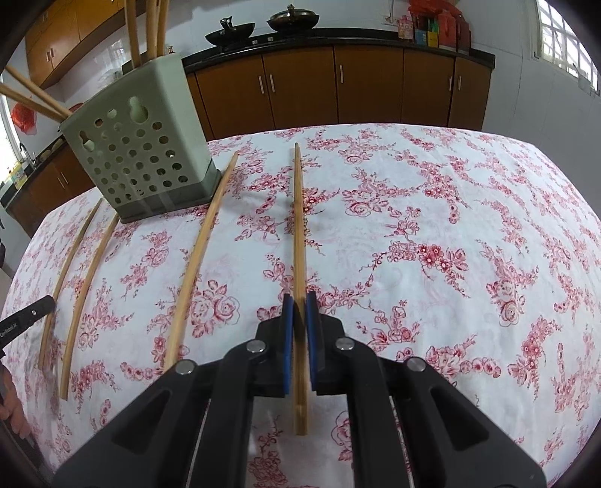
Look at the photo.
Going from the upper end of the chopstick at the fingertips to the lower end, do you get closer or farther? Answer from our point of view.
Closer.
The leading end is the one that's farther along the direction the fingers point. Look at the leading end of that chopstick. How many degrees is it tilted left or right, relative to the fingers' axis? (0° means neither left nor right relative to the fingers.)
Left by 1°.
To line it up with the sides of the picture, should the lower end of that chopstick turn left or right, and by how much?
Turn it left by 1°.
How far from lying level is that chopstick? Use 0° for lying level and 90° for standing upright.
1°.
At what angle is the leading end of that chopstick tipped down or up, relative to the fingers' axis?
Up by 36°.
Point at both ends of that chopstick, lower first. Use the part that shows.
[301, 435] and [297, 143]
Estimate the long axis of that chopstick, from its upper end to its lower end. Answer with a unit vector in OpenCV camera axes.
x=0.01, y=0.77, z=-0.64
